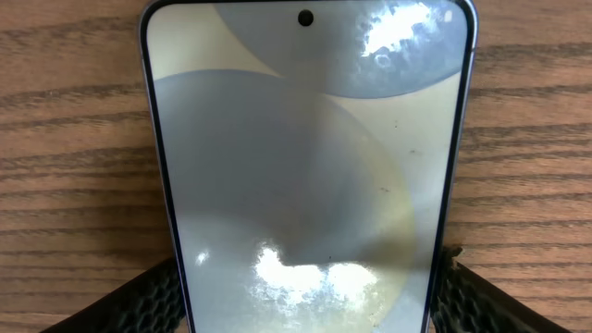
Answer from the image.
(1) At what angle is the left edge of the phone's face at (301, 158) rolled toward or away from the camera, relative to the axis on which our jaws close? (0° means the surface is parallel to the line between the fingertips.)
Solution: 1° away from the camera
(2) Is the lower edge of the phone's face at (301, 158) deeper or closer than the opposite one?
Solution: Deeper
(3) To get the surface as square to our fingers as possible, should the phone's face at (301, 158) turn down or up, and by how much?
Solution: Turn it 5° down
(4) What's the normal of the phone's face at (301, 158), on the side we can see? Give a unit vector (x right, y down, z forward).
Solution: [-0.02, 0.36, -0.93]
